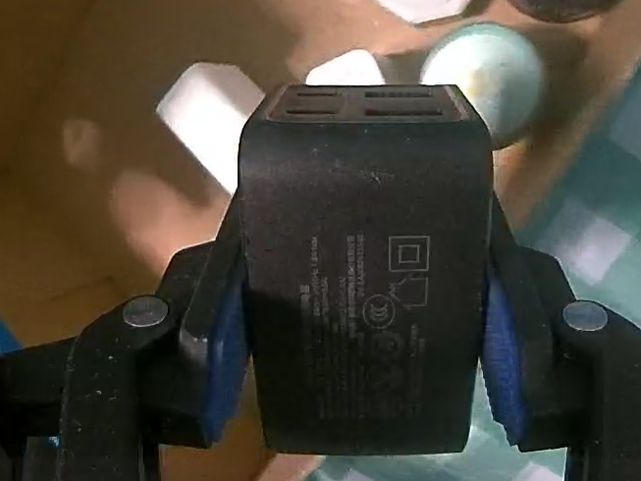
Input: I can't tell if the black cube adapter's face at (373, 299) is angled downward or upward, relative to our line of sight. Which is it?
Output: downward
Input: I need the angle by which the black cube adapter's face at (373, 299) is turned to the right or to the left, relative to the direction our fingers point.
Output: 2 deg to the left
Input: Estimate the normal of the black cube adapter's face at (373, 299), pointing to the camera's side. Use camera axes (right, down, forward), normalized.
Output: [-0.10, 0.39, -0.92]
